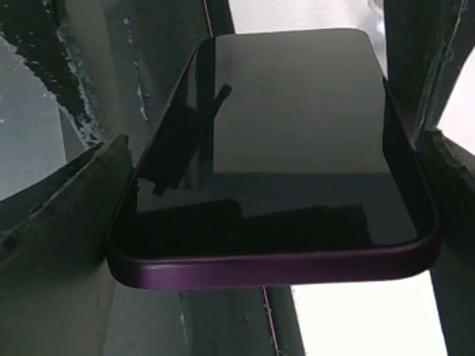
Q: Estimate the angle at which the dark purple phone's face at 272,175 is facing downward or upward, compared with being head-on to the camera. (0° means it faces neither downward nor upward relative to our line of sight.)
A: 55° upward
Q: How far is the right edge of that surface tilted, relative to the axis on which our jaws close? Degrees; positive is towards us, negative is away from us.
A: 2
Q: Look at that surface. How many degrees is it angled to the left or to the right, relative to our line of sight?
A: 5° to the left
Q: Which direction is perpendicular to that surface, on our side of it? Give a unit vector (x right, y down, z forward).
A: x=-0.08, y=-0.82, z=-0.57
